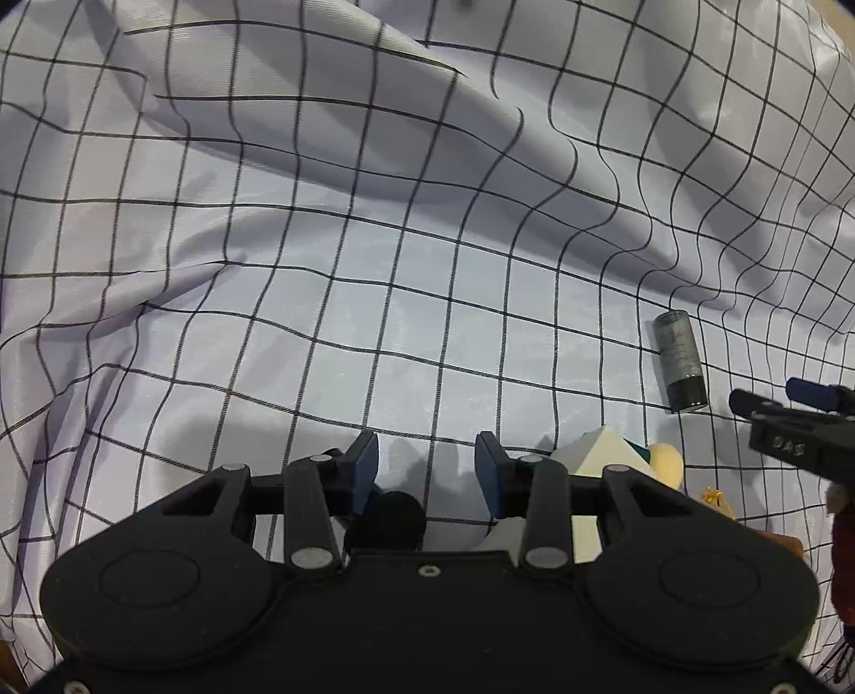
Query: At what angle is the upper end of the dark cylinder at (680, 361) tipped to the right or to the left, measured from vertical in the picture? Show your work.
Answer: Ends: upper (668, 311); lower (689, 411)
Result: Left by 12°
